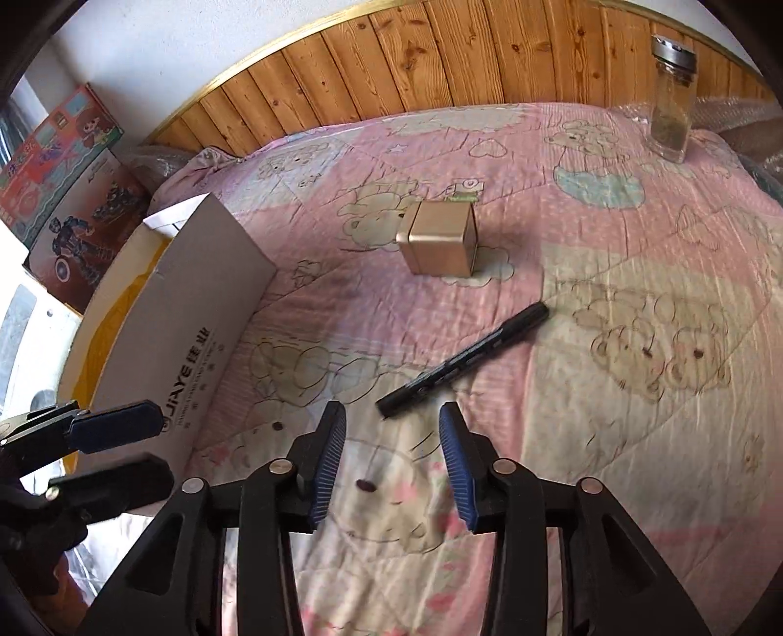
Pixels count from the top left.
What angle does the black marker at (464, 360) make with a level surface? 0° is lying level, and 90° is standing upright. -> 0 degrees
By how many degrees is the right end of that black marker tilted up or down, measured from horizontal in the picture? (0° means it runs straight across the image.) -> up by 31 degrees
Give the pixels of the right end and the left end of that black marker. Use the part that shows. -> (547, 307) and (378, 409)
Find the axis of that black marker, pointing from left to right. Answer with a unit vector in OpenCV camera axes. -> [0.86, -0.50, -0.01]
